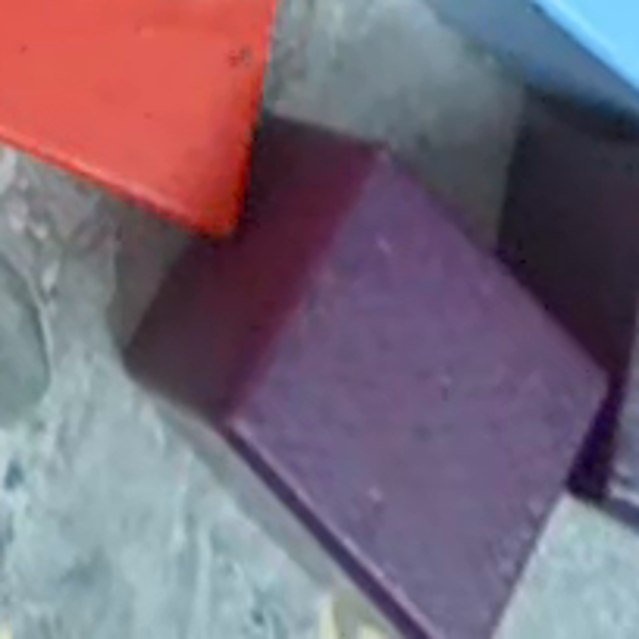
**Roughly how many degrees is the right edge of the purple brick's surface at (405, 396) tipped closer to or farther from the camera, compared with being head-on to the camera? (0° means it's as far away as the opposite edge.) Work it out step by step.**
Normal (right, down, forward): [0.39, 0.09, -0.92]
Result: farther by 25°

